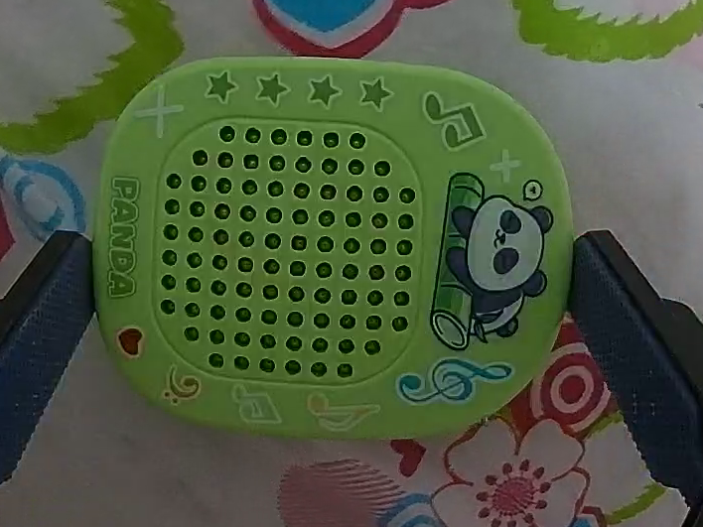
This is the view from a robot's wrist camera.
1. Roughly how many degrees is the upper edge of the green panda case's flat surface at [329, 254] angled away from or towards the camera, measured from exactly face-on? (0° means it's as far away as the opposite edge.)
6° towards the camera.
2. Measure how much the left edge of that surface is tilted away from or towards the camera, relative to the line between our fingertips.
1° away from the camera.
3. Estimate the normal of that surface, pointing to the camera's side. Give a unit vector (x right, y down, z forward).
[0.02, 0.12, -0.99]
